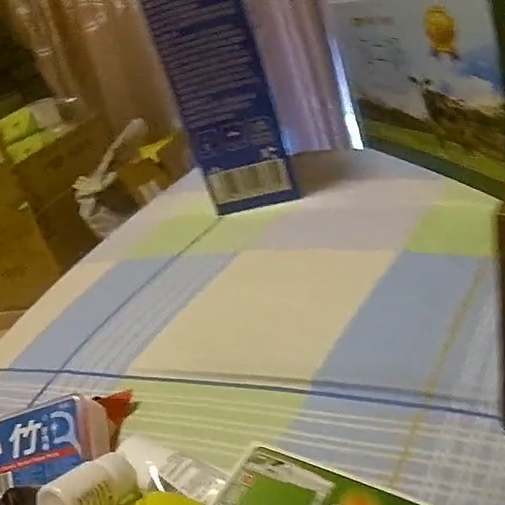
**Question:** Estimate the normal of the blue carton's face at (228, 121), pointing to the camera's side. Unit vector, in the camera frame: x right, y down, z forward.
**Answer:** x=-0.07, y=0.44, z=-0.90

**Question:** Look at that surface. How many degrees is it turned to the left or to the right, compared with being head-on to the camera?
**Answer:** 6° left

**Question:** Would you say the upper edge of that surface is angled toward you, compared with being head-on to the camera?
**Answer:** yes

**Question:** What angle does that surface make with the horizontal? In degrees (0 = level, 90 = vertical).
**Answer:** 90°

